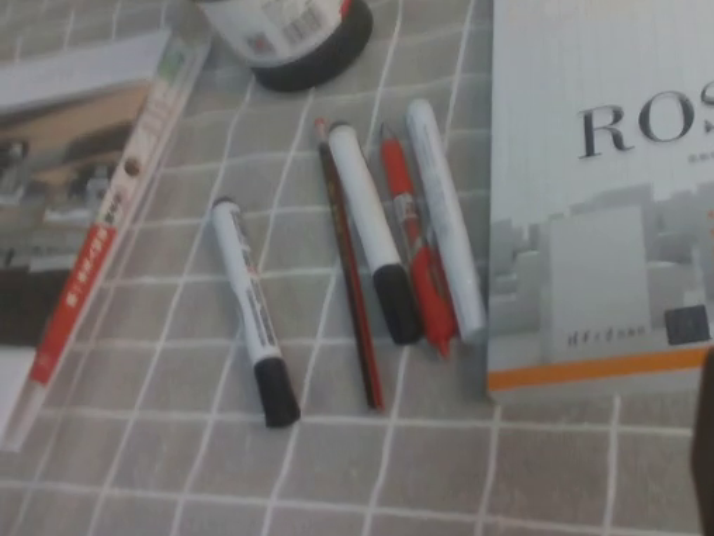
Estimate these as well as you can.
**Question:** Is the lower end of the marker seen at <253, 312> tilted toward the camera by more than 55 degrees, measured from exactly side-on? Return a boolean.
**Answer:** false

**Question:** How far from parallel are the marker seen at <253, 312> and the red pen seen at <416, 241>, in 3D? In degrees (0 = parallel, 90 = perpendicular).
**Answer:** 9 degrees

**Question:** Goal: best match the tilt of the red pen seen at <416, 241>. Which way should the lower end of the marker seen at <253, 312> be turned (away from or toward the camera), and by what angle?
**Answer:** turn it 5 degrees away from the camera

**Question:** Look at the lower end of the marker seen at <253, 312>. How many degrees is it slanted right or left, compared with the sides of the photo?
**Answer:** 17 degrees right

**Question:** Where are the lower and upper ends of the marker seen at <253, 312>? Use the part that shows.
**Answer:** <287, 426> and <219, 198>

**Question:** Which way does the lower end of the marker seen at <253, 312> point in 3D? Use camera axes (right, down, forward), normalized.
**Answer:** [0.29, 0.69, -0.66]

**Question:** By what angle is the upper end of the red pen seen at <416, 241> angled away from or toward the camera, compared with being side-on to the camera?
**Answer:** 39 degrees away

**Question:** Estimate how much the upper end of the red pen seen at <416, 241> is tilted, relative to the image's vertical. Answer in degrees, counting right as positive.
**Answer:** -16

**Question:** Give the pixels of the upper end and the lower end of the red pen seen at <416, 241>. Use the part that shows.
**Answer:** <383, 125> and <448, 355>

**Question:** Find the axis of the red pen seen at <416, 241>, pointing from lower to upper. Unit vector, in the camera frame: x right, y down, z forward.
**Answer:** [-0.17, -0.78, 0.60]

